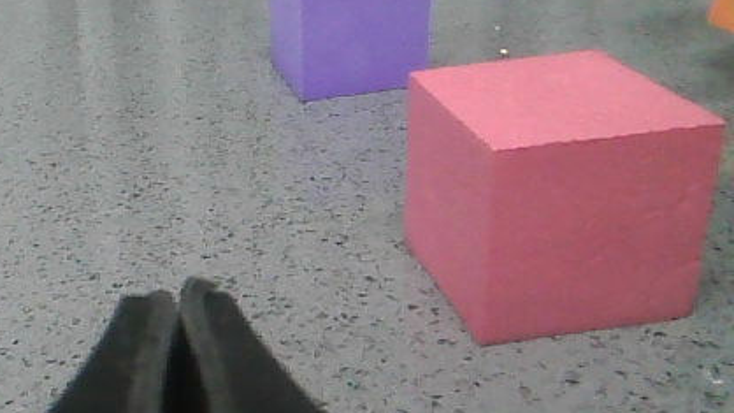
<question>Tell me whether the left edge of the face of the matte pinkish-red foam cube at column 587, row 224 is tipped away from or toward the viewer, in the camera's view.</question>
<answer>Toward.</answer>
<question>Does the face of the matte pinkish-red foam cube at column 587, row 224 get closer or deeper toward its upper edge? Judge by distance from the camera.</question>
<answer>Closer.</answer>
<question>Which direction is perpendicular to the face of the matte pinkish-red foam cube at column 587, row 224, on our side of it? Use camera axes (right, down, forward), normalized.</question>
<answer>(0.27, 0.46, -0.85)</answer>
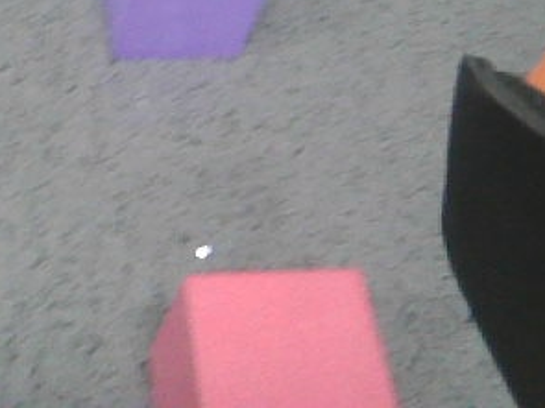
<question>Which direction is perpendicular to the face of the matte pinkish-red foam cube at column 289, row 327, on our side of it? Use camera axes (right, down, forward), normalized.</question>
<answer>(0.25, -0.48, -0.84)</answer>
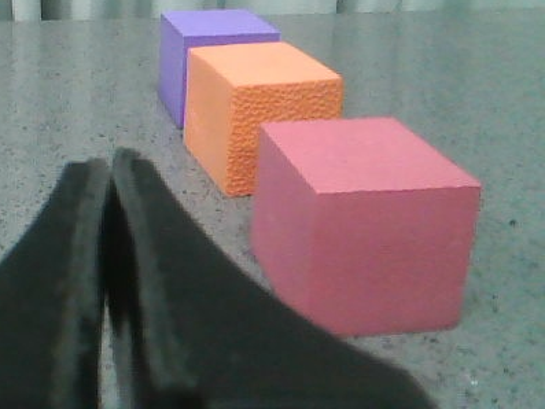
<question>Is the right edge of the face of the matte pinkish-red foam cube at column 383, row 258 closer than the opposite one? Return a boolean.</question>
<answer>False</answer>
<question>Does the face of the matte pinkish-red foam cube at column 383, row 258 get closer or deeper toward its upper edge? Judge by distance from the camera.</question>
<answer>Closer.</answer>
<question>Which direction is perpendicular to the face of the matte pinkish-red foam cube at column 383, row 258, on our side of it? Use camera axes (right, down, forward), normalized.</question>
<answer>(0.30, 0.48, -0.83)</answer>
